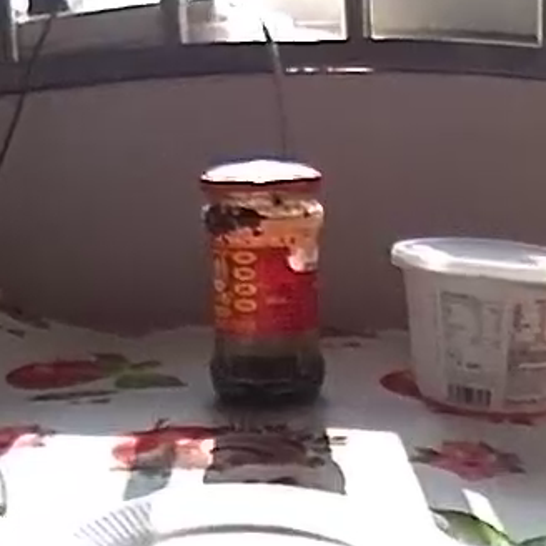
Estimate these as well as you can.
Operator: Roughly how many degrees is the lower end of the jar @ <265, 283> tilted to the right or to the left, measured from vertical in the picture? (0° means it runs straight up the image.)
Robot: right by 1 degree
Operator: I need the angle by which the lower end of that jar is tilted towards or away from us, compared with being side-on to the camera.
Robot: away by 11 degrees
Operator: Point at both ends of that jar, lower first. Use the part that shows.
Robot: <266, 409> and <262, 159>
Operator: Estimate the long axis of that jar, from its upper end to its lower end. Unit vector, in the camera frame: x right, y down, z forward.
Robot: (0.01, 0.98, 0.18)
